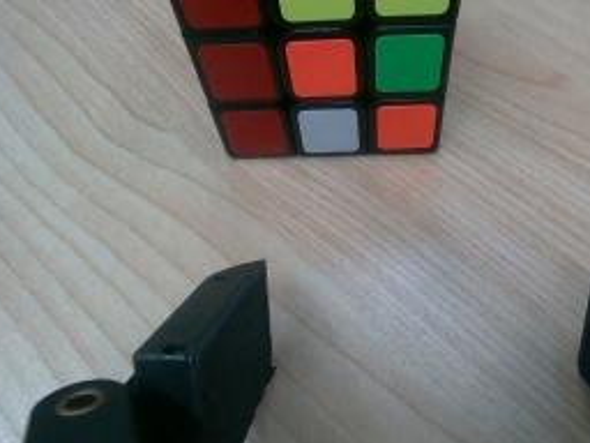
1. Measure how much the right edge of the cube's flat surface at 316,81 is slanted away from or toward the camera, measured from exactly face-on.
3 deg toward the camera.
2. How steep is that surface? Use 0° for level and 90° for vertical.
89 deg.
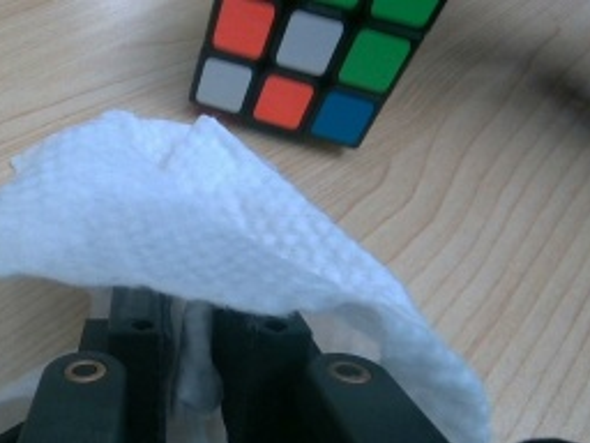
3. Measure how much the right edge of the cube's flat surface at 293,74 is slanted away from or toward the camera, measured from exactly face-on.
5 deg toward the camera.
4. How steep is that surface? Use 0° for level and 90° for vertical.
84 deg.
